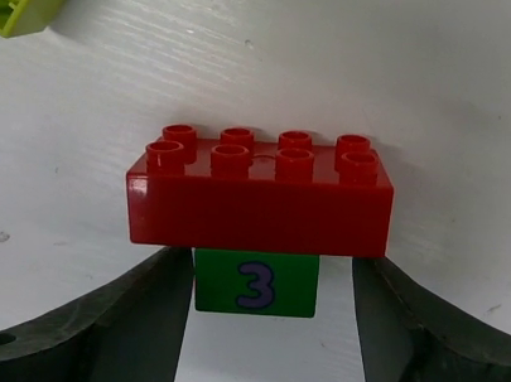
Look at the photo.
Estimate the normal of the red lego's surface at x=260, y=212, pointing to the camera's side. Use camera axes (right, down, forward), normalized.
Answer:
x=-0.08, y=0.37, z=-0.93
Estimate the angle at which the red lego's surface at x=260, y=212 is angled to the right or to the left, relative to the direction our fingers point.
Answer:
Left by 1°.
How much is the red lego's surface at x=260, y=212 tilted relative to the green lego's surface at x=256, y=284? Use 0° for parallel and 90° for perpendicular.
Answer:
1°.
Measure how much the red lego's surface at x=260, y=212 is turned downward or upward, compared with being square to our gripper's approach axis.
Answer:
Up by 28°.
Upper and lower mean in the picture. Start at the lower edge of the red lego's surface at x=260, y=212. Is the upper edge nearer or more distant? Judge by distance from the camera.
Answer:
Nearer.
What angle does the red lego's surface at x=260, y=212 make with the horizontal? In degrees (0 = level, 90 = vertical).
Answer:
1°.
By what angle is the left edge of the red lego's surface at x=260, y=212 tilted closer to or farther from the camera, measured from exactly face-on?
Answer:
Farther by 5°.
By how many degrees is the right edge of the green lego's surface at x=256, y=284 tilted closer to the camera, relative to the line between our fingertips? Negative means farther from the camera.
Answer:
1
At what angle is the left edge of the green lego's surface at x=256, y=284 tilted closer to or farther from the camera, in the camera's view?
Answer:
Farther by 5°.
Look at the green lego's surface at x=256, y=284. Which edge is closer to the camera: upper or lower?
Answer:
Upper.
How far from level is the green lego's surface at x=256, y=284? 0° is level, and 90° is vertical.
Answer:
0°.
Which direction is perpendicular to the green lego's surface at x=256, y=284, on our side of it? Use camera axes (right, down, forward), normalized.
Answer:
x=-0.08, y=0.39, z=-0.92
